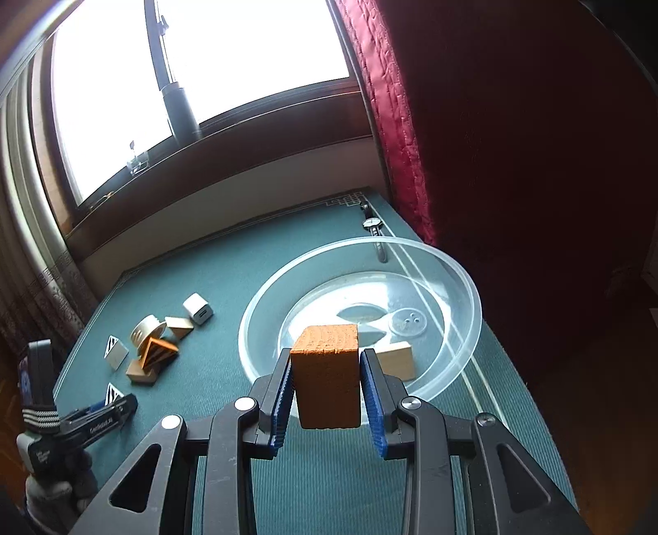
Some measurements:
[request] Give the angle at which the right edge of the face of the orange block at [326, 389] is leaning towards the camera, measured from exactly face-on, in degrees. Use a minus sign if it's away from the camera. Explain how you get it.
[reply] Normal (right, down, forward): [-0.06, -0.01, -1.00]
Result: 4
